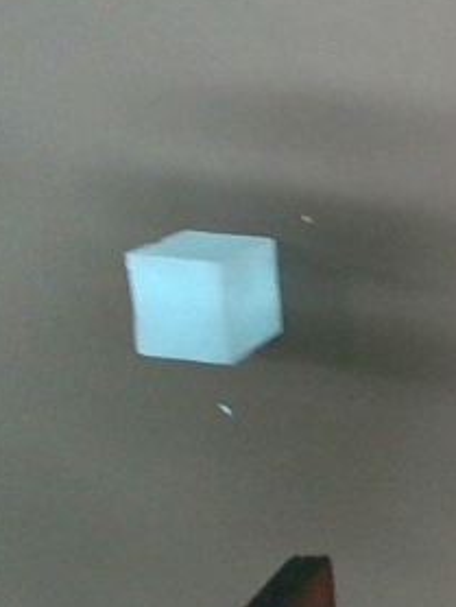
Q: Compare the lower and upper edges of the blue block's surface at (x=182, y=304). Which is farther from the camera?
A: Lower.
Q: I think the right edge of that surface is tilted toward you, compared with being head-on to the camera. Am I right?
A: Yes.
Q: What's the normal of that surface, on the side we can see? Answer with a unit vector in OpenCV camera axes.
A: x=-0.48, y=0.30, z=-0.83
